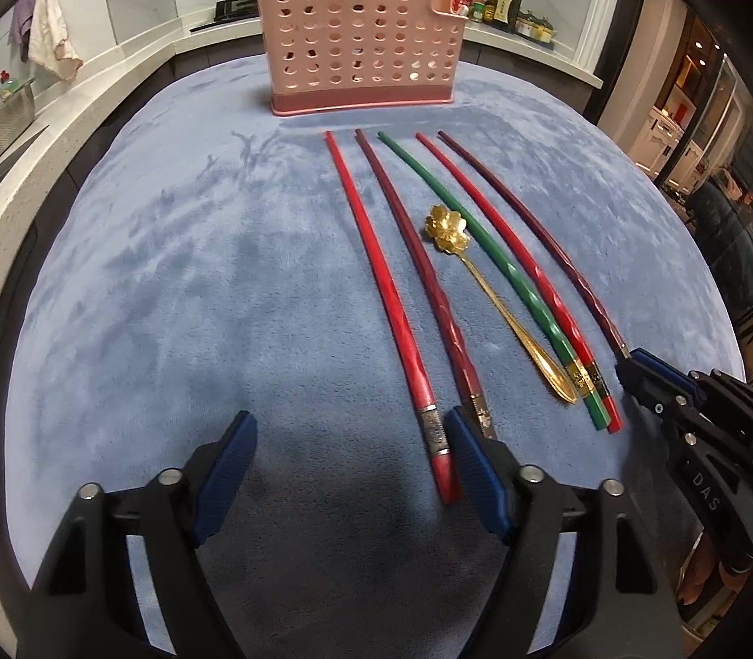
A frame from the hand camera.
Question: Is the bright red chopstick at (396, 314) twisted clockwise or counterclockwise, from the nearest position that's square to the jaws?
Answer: Counterclockwise.

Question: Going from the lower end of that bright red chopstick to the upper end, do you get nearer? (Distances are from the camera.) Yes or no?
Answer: No.

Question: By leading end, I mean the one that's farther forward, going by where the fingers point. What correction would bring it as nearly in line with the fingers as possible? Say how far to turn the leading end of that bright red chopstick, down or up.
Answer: Turn it 49 deg down.

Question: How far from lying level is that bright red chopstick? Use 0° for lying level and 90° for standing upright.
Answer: 0 deg.

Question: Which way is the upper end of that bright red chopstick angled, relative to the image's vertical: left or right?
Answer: Left.

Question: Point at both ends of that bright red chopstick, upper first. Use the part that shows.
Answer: (326, 131) and (453, 502)

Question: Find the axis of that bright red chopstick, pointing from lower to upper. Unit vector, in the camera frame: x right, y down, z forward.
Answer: (-0.27, -0.88, 0.40)

